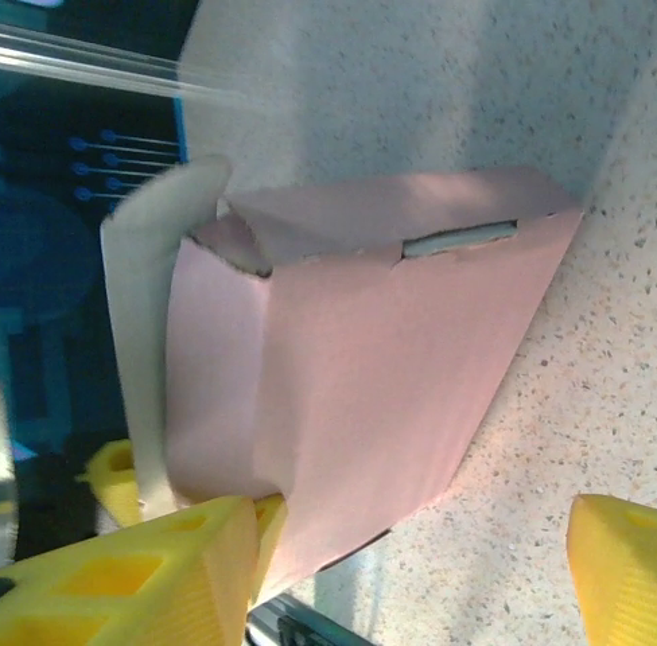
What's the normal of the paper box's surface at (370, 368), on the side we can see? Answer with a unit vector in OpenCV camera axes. (0.55, 0.56, -0.61)
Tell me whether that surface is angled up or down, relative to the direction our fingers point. down
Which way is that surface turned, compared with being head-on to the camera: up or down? down
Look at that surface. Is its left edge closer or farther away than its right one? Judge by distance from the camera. closer
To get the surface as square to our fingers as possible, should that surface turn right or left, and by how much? turn it left by 42 deg
